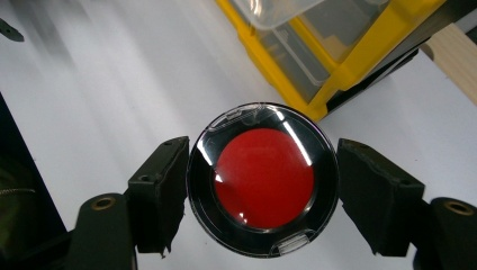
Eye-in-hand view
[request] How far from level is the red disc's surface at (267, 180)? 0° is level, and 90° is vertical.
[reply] 9 deg
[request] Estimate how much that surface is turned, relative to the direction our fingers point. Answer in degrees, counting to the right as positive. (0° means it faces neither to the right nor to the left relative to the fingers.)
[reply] -1
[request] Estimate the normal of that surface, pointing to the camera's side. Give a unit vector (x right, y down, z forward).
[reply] (-0.01, -0.09, -1.00)
